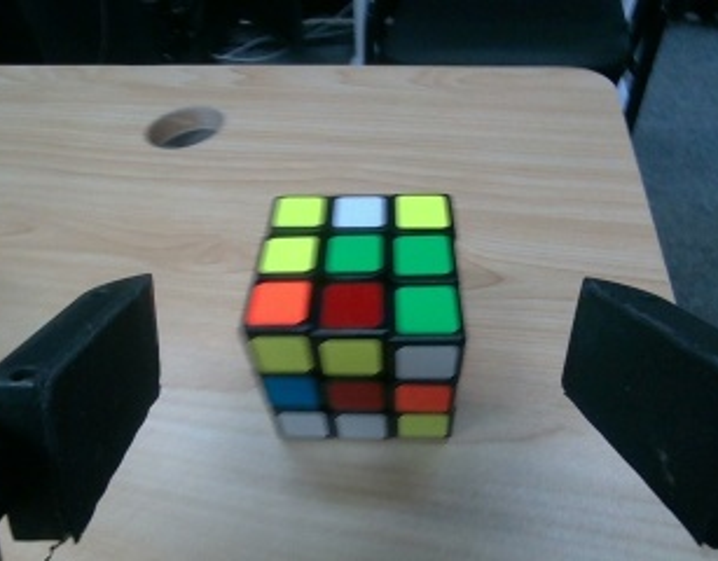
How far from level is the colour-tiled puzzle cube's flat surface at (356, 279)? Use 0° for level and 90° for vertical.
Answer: 3°
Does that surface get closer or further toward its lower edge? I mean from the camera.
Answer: closer
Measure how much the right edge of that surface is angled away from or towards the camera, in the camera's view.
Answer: 2° towards the camera
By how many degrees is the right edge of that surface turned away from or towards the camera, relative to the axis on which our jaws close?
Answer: 6° towards the camera
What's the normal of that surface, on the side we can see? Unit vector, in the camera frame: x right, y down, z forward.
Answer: [-0.02, -0.65, -0.76]
